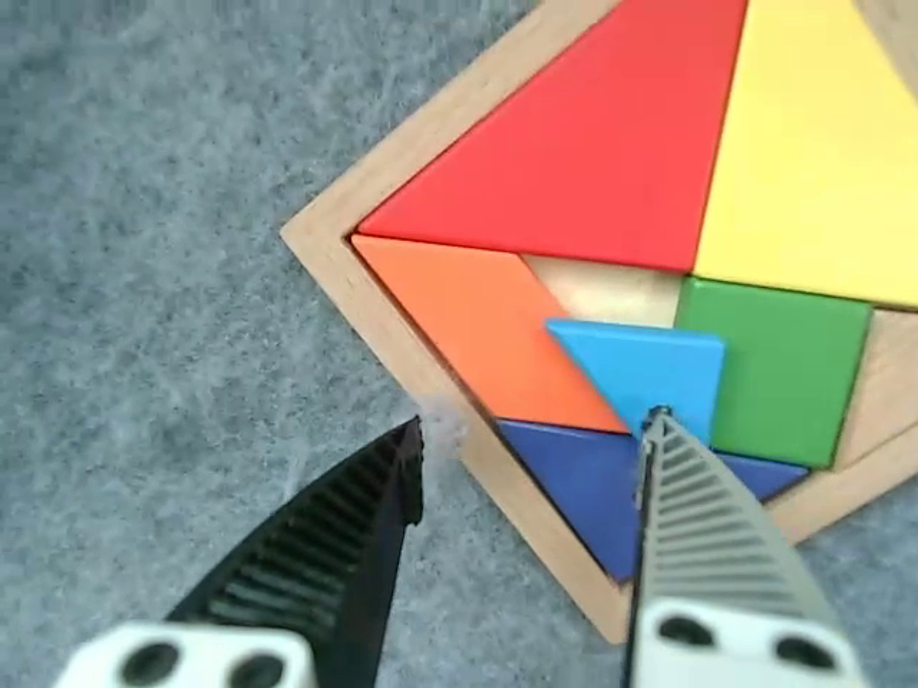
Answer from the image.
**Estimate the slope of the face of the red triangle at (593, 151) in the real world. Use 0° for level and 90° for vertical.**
1 deg

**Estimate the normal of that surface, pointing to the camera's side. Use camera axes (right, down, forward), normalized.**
[-0.12, 0.19, -0.97]

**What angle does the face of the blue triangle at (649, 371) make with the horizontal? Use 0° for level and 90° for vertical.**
3 deg

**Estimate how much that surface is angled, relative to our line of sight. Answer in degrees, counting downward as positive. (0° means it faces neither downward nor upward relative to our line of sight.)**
17

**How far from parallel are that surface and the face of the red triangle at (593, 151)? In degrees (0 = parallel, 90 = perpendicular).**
4 deg

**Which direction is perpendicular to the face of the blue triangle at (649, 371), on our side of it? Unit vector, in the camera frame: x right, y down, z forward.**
[-0.13, 0.25, -0.96]

